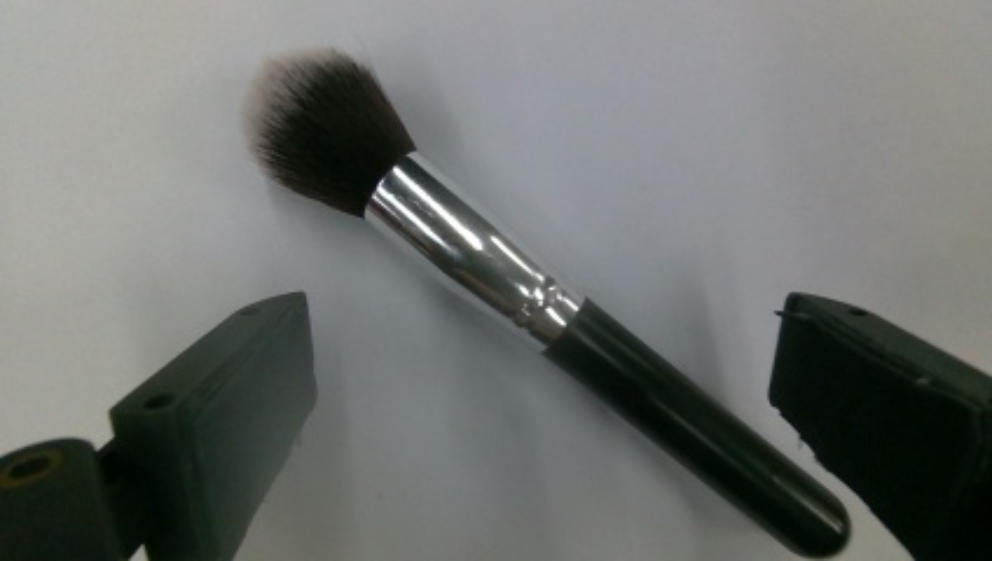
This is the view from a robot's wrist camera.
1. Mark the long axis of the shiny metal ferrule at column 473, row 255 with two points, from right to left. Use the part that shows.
column 561, row 330 and column 383, row 179
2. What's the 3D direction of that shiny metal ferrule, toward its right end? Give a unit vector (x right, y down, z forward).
[0.76, 0.65, 0.05]
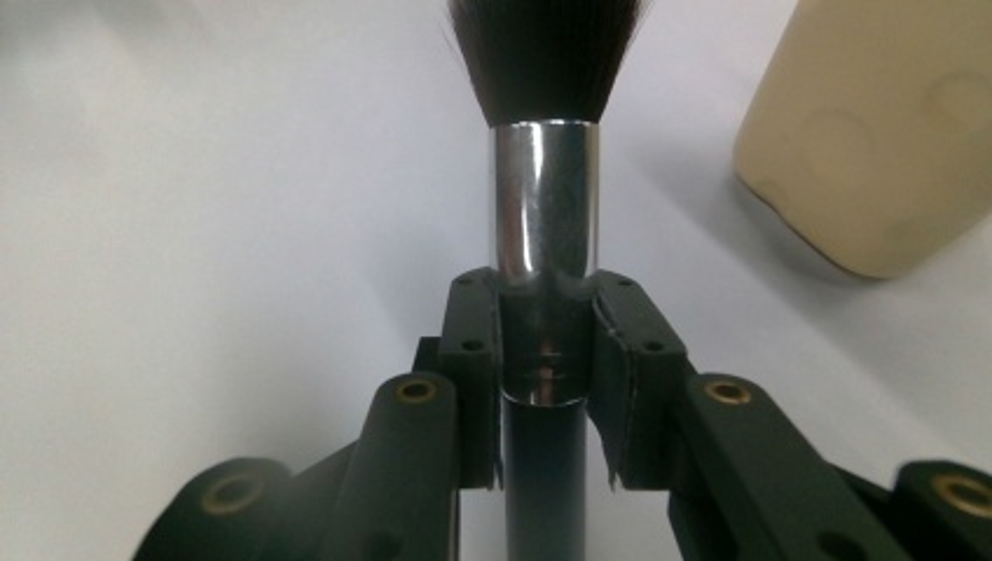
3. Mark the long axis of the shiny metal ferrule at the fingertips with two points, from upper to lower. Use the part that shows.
column 542, row 121 and column 551, row 405
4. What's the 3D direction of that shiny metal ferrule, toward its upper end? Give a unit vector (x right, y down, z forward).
[-0.06, -0.97, -0.25]
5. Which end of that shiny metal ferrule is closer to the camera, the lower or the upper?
Upper
